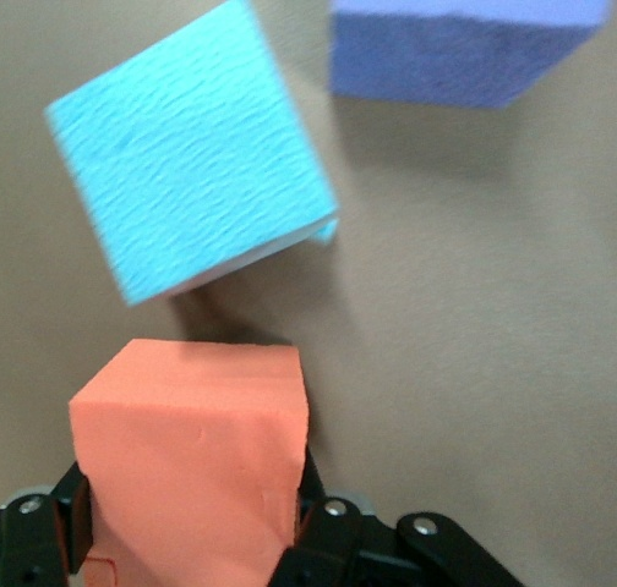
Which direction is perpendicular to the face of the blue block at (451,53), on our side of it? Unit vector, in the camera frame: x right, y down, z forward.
x=-0.16, y=0.98, z=0.07

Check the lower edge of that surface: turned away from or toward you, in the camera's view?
Away from me.

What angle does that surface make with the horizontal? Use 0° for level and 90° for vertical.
90 degrees.

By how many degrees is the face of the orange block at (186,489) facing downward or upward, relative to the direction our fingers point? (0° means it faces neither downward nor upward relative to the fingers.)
8 degrees downward.

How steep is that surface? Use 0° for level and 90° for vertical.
10 degrees.

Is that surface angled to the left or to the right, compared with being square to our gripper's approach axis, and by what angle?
5 degrees to the left.

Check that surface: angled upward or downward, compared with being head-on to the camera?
Downward.

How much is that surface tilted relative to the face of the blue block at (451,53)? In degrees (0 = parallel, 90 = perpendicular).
82 degrees.

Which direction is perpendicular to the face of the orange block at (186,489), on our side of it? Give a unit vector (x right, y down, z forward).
x=0.07, y=0.21, z=-0.97

